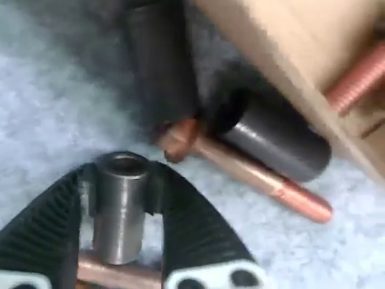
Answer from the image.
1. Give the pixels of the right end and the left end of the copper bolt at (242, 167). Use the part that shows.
(331, 217) and (167, 126)
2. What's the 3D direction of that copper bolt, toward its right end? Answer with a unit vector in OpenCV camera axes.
(0.83, 0.45, 0.32)
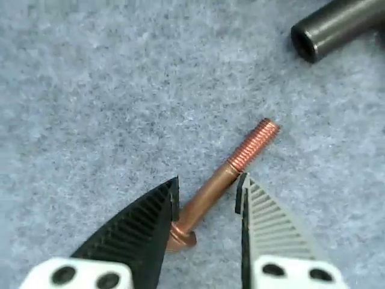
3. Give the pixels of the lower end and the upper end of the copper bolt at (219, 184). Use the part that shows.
(164, 248) and (271, 121)
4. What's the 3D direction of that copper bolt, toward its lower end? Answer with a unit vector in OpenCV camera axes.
(-0.61, 0.77, 0.17)
